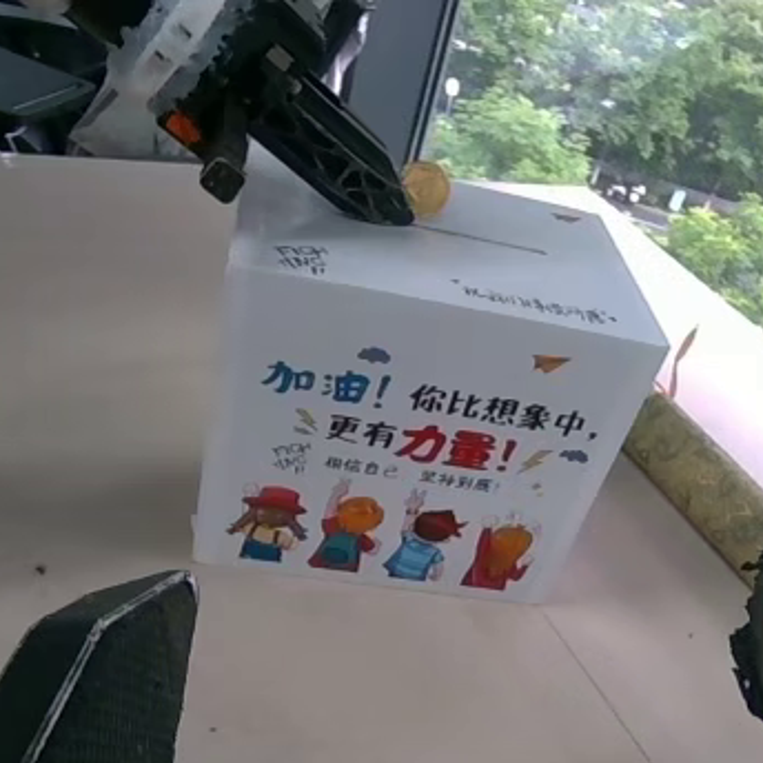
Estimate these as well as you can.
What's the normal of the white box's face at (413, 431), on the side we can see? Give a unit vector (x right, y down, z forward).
(0.05, 0.46, -0.89)
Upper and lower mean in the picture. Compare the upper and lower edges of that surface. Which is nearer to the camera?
Upper.
